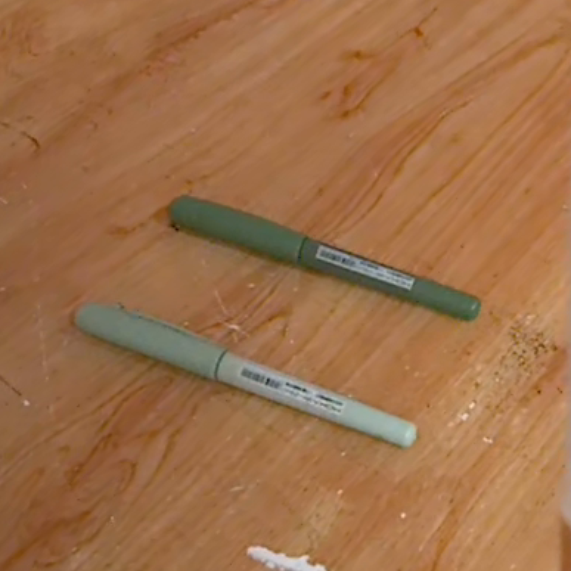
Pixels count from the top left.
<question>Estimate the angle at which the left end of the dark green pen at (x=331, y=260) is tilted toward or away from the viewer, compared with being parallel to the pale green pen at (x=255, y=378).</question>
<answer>0 deg</answer>
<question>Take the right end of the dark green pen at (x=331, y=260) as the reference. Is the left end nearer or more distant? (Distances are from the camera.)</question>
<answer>more distant</answer>
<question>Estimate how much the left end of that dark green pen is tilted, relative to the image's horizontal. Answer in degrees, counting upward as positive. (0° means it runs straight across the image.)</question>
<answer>19</answer>
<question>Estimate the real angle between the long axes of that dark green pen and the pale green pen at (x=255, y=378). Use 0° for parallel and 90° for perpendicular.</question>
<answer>2 deg</answer>
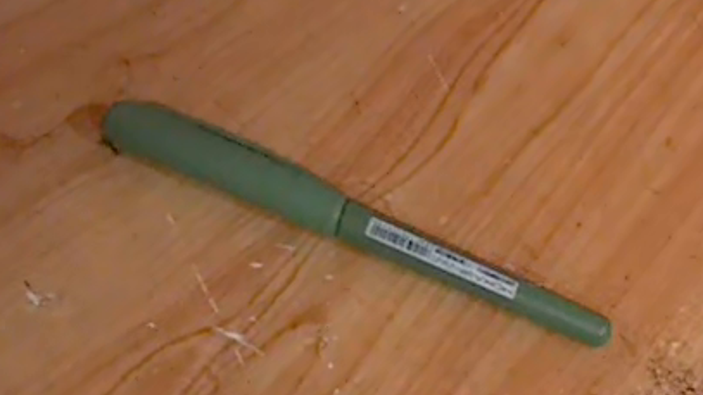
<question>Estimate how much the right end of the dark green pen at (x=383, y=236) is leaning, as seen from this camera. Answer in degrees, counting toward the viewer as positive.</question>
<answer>3</answer>
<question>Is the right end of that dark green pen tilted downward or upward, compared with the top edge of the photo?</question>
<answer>down</answer>
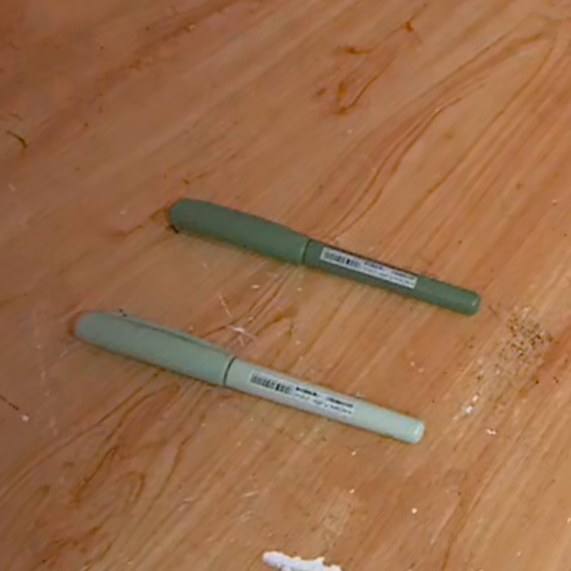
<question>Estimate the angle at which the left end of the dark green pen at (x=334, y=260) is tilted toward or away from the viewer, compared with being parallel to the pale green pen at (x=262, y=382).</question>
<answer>3 deg toward</answer>
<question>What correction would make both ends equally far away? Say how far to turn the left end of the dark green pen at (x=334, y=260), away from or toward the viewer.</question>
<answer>turn it 8 deg toward the viewer</answer>
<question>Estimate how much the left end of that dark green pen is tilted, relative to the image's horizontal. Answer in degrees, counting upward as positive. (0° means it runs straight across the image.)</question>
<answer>18</answer>
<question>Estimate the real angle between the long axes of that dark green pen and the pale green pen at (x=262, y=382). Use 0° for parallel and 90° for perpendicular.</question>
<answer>4 deg</answer>
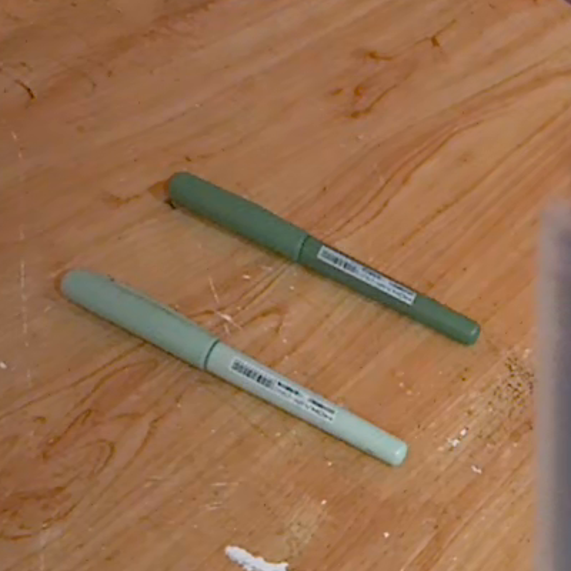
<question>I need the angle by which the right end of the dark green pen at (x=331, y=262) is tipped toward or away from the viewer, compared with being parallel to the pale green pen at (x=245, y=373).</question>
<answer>0 deg</answer>
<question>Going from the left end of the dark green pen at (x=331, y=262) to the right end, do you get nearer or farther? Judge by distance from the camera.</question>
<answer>nearer</answer>
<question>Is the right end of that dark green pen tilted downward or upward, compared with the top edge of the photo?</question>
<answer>down</answer>
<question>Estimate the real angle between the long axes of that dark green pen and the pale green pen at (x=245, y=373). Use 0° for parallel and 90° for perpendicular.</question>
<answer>2 deg</answer>
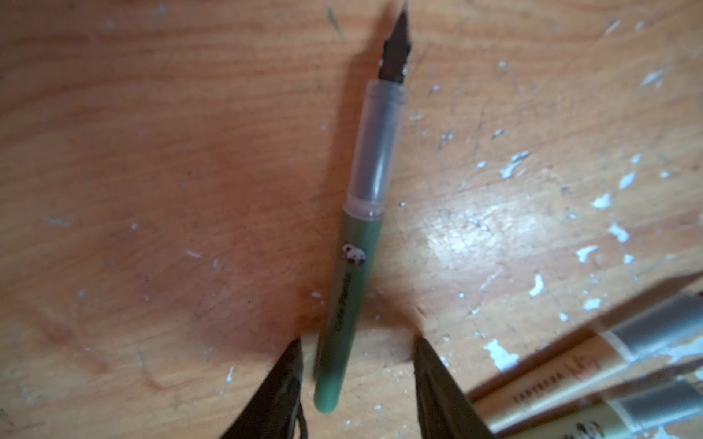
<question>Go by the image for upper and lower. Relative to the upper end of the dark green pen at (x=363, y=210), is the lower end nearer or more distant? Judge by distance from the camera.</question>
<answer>more distant</answer>
